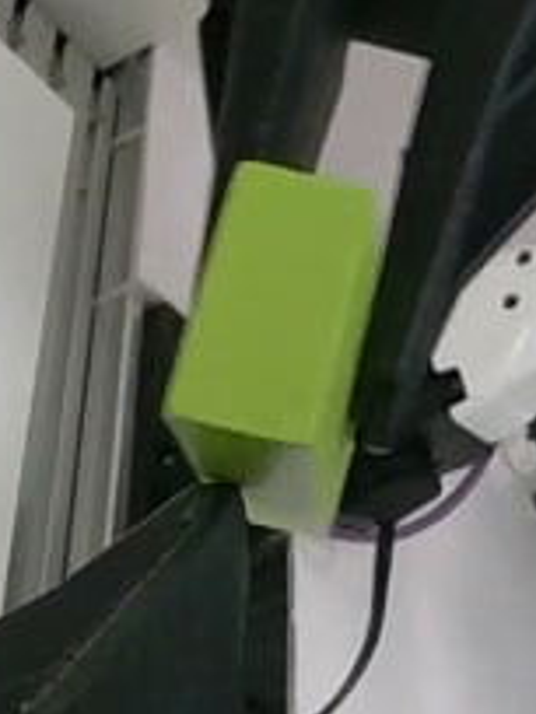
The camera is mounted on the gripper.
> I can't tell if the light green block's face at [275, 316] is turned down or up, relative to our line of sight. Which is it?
up
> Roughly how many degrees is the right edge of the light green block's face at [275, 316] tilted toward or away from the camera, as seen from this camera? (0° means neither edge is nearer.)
toward by 1 deg
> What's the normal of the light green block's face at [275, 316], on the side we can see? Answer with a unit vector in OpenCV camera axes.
(-0.02, -0.28, -0.96)
